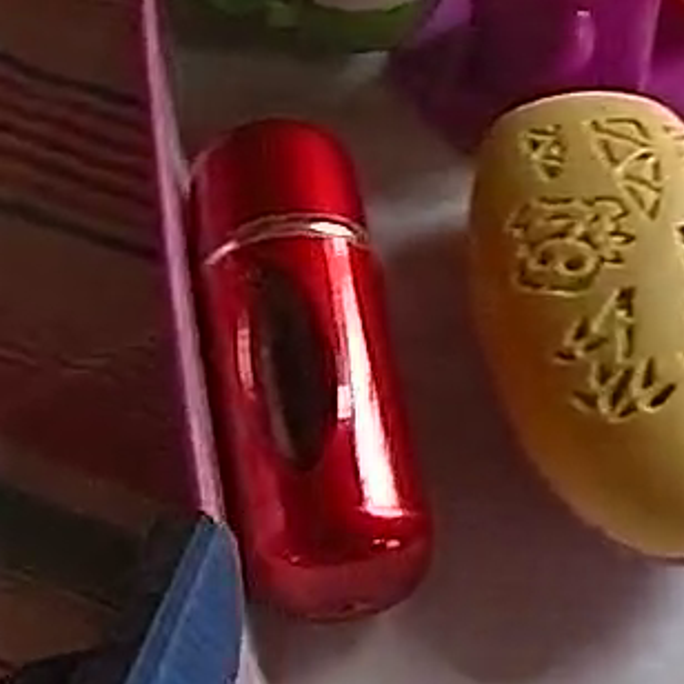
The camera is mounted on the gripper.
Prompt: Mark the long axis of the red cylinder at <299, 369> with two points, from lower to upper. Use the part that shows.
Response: <348, 617> and <256, 120>

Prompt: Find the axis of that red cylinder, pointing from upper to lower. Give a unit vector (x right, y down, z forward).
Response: x=0.17, y=0.86, z=-0.48

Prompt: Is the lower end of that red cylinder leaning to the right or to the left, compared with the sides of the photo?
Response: right

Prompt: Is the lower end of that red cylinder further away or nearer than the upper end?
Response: nearer

